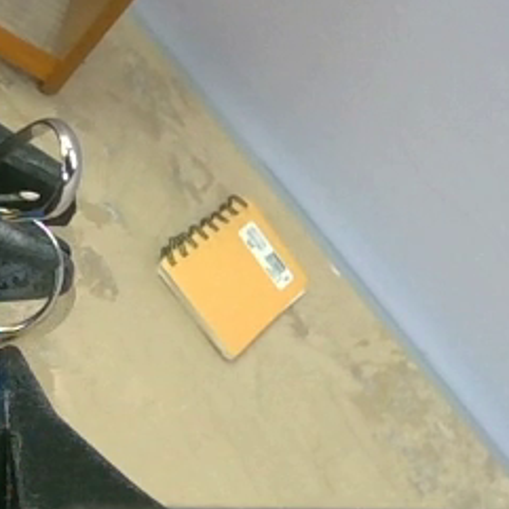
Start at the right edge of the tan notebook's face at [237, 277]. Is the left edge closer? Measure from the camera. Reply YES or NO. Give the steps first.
Normal (right, down, forward): (0.63, -0.35, -0.69)
Result: YES

